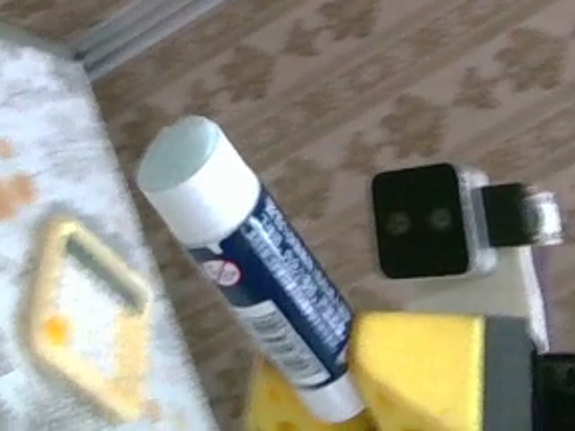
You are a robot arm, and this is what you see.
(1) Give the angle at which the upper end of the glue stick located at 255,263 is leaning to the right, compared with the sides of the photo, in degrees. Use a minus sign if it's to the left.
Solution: -34
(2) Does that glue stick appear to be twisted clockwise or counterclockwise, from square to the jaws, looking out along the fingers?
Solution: Counterclockwise.
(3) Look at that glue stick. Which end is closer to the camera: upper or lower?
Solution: The upper end.
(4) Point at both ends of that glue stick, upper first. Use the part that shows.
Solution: 164,129 and 358,414
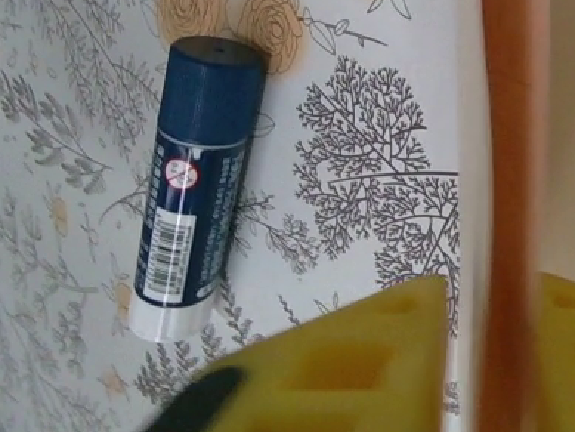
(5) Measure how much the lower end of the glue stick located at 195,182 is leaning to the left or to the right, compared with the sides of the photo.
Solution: To the left by 12 degrees.
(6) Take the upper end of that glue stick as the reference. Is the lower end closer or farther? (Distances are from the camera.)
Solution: Farther.
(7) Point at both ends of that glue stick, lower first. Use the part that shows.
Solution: 162,341 and 225,40
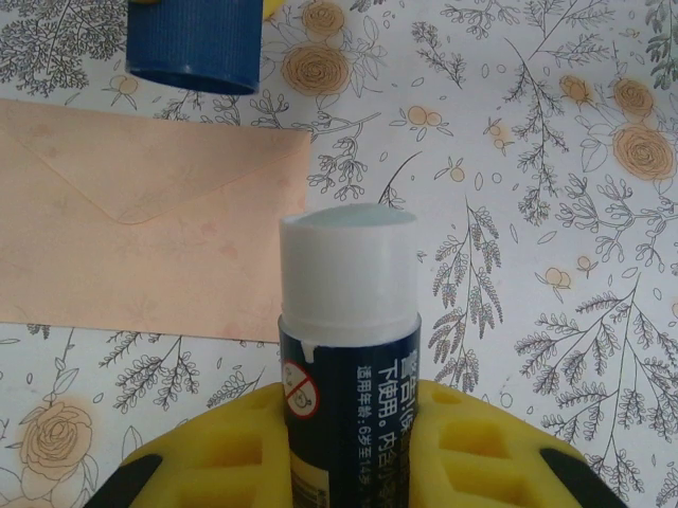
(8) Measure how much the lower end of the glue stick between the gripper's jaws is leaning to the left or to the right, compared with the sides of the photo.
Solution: To the left by 2 degrees.
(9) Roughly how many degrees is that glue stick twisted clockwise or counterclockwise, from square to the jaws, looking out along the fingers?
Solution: Clockwise by 3 degrees.
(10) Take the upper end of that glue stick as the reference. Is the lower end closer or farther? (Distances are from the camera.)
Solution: Farther.
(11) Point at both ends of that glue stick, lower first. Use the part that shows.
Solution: 344,507 and 357,204
